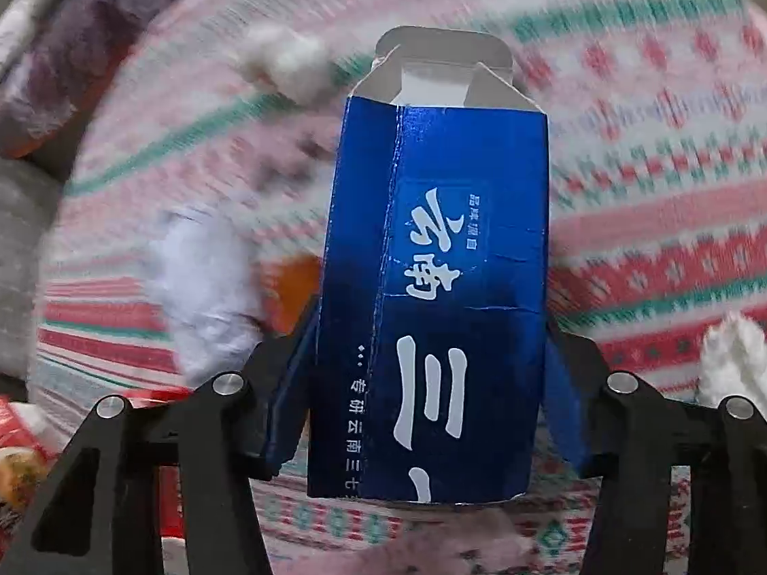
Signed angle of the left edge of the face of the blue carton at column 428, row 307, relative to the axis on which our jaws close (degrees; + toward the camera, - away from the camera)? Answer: 1
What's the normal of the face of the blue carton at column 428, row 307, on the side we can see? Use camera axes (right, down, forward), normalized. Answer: [-0.09, -0.04, -1.00]
